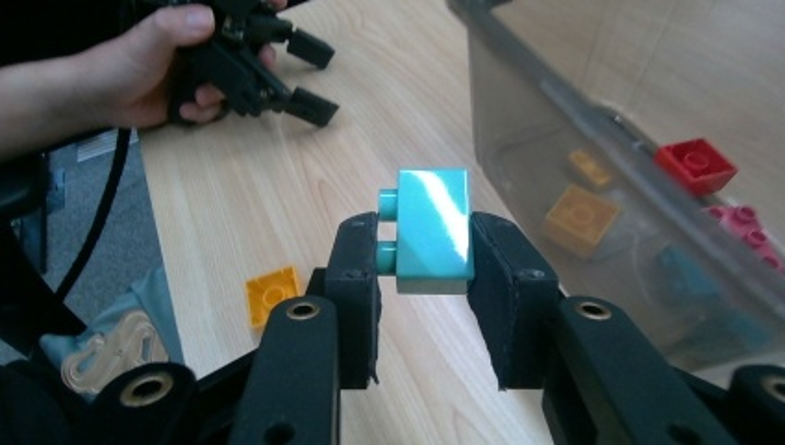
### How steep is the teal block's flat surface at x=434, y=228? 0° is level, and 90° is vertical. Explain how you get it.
Normal (right, down, forward): x=0.02, y=-0.38, z=-0.93
Up: x=-0.12, y=-0.55, z=-0.83
Result: 14°.

